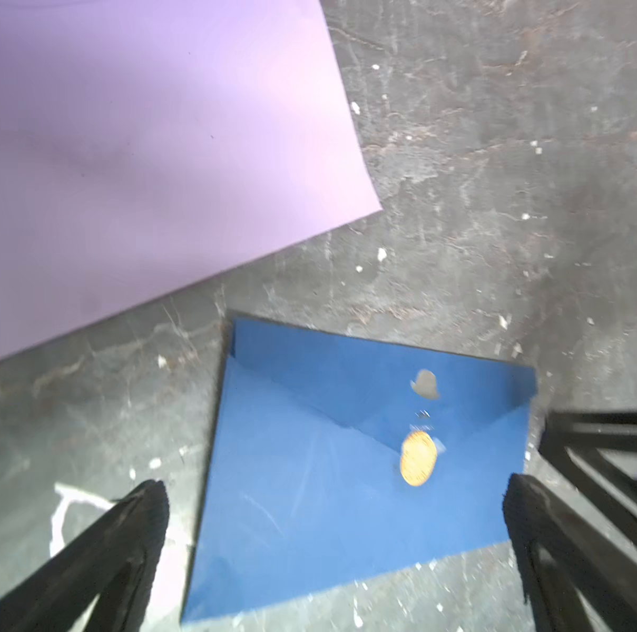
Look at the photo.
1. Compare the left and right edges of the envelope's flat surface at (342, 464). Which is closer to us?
The left edge
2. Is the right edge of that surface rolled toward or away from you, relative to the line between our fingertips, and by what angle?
Away from me by 32 deg
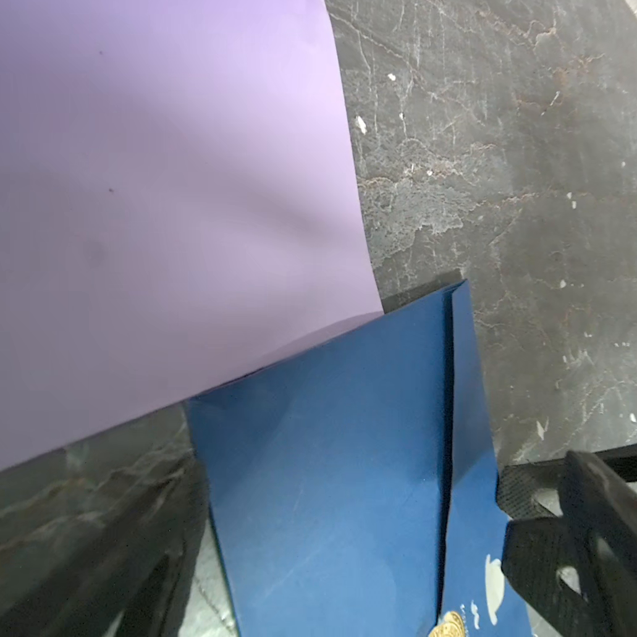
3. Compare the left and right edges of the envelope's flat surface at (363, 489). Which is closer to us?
The left edge
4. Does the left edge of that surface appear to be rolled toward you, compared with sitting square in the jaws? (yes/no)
Yes
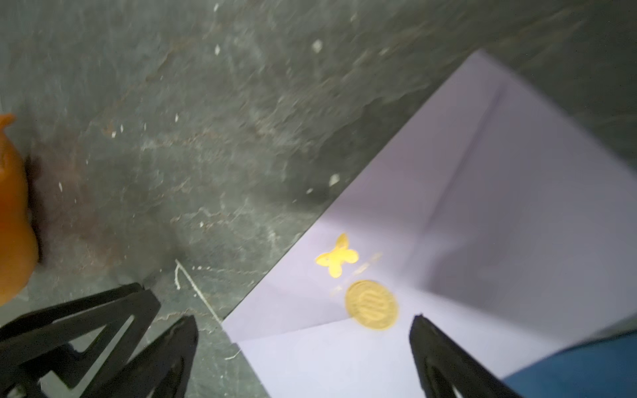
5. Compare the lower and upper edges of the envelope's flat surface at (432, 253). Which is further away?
The lower edge
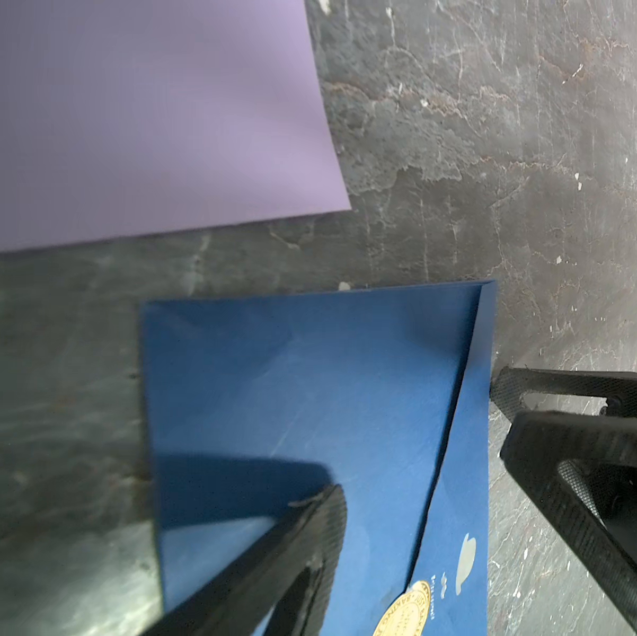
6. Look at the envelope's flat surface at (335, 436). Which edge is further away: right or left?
The right edge
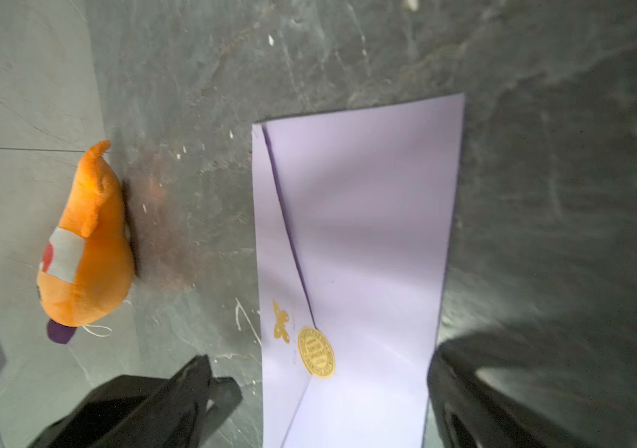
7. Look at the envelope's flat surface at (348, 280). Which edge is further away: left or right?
The left edge
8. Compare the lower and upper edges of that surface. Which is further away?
The lower edge
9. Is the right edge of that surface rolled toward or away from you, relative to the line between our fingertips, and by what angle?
Toward me by 39 deg
